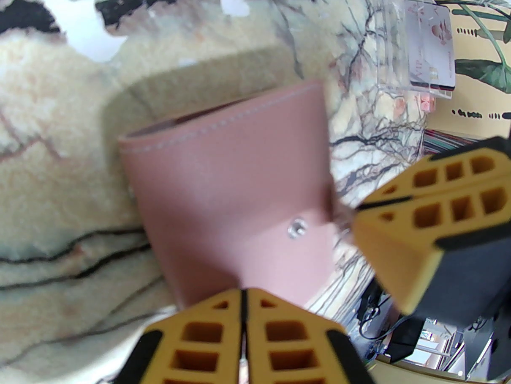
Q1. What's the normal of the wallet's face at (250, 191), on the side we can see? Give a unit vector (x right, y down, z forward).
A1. (0.69, 0.28, -0.67)

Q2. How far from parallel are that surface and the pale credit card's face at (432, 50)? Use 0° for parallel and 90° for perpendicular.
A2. 61°

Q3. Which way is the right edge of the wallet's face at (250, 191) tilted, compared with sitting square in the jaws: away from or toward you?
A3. away from me

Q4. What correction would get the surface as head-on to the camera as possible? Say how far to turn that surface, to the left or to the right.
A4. turn it 45° to the left

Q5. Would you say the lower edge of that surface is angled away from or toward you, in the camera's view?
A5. away from me

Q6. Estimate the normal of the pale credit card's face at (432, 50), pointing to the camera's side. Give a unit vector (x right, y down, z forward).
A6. (-0.31, 0.32, -0.90)

